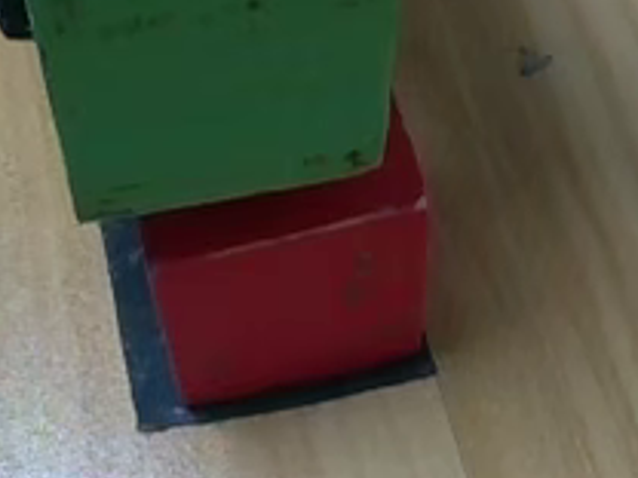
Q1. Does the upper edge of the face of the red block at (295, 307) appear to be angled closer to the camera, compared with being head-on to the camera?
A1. Yes.

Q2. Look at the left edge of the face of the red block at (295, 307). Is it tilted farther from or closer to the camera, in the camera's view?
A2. Closer.

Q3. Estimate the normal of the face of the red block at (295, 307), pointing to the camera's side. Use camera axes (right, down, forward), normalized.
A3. [0.24, 0.72, -0.65]

